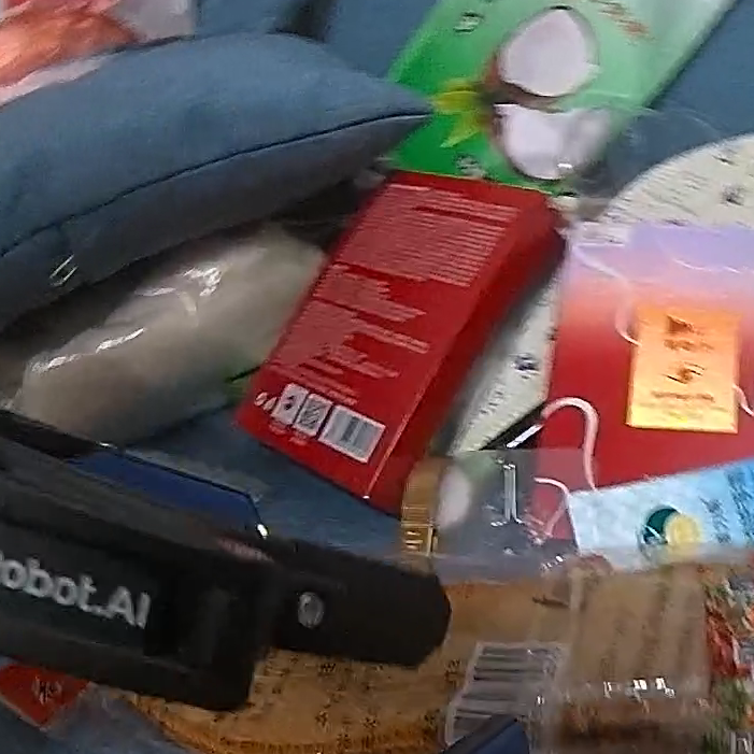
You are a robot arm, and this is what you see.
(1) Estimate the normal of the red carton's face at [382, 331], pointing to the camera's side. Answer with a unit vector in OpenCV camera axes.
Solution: [-0.58, -0.44, -0.68]
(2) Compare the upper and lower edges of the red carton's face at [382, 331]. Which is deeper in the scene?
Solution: upper
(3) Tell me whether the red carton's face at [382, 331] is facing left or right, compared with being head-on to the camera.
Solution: left
